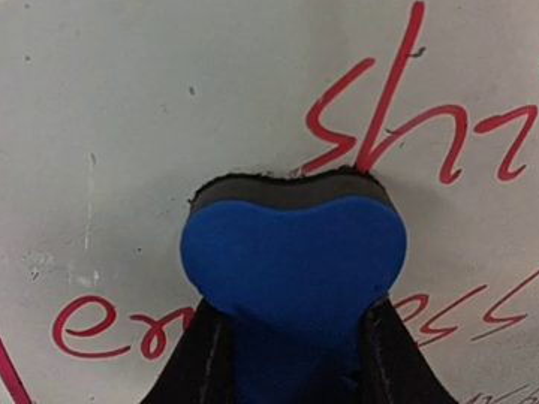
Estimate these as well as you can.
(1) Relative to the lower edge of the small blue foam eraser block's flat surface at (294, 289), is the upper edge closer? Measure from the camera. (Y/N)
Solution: Y
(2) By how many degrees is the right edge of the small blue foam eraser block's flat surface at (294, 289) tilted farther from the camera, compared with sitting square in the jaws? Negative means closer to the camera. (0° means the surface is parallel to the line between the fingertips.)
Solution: 1
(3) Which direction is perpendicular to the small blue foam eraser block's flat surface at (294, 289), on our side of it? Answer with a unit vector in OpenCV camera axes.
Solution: (-0.02, 0.29, -0.96)
